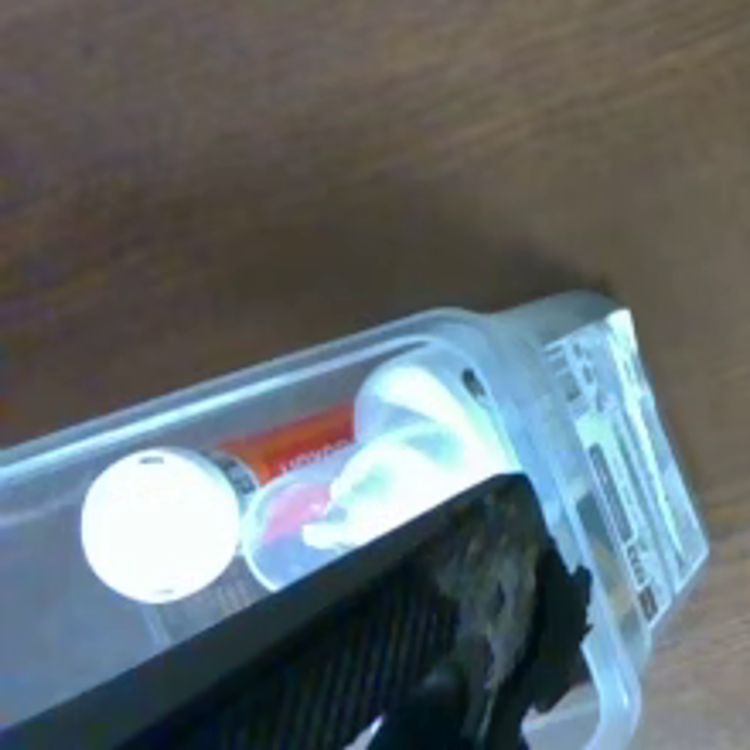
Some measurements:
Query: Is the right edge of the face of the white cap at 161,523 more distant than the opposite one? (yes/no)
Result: No.
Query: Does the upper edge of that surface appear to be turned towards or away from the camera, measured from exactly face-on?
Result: Towards.
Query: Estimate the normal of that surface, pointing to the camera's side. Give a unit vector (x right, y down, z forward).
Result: (-0.55, 0.20, -0.81)
